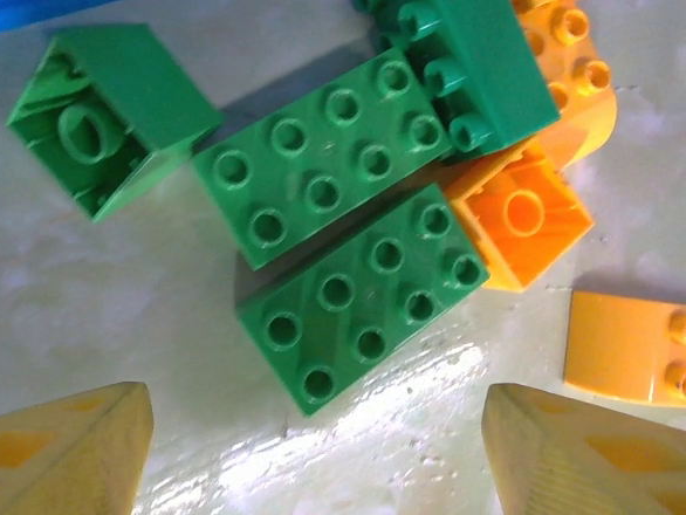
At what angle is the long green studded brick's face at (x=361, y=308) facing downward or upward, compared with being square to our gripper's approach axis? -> upward by 32°
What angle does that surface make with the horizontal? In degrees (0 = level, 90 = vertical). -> 2°
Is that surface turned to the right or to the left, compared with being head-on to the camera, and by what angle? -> to the right by 17°
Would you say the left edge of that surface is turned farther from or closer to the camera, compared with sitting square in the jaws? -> closer to the camera
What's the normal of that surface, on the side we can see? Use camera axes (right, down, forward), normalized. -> x=0.26, y=0.01, z=-0.97
